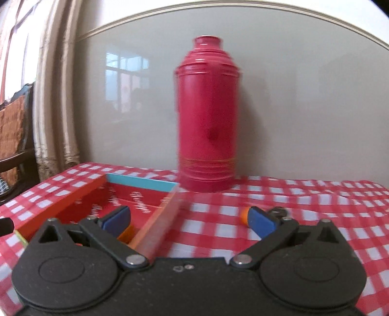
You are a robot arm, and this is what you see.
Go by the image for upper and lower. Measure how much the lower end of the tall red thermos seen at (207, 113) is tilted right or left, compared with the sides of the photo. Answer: 1 deg left
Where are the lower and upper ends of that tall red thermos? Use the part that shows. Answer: (205, 192) and (206, 35)
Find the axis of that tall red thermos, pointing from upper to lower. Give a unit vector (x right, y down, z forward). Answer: x=0.00, y=0.95, z=0.30
